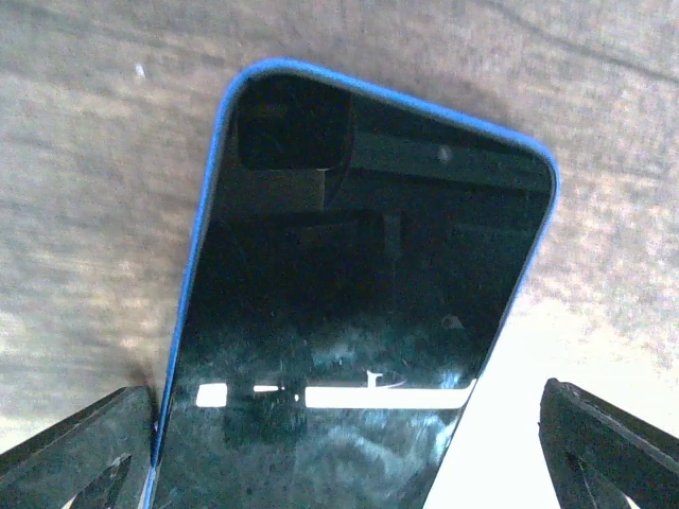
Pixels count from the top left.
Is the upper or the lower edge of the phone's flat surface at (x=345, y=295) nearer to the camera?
Upper
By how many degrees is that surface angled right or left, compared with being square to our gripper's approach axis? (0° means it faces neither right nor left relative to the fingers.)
12° right
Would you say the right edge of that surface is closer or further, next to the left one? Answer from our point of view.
Further
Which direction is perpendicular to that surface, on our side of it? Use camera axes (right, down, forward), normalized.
x=0.19, y=0.30, z=-0.93
